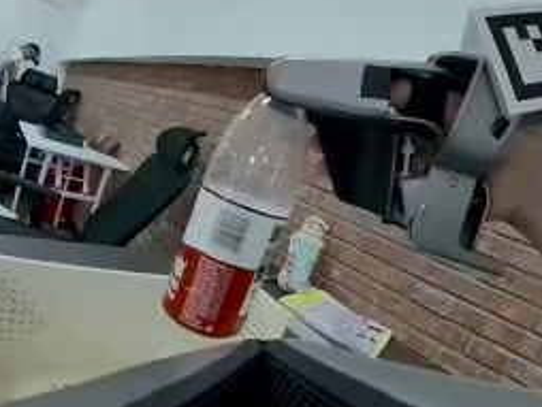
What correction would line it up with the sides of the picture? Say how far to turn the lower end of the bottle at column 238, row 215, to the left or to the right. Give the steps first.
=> Ends: lower column 192, row 330; upper column 283, row 103
Result: turn it right by 22 deg
